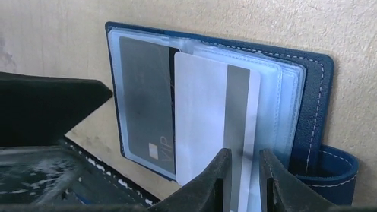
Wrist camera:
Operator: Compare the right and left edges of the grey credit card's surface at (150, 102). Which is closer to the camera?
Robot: Right.
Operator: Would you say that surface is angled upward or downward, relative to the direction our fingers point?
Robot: Up.
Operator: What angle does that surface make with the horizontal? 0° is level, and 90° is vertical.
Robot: 1 degree.
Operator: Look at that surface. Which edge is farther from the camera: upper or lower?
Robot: Lower.
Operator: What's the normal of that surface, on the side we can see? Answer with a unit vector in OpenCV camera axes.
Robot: (-0.71, 0.26, -0.66)
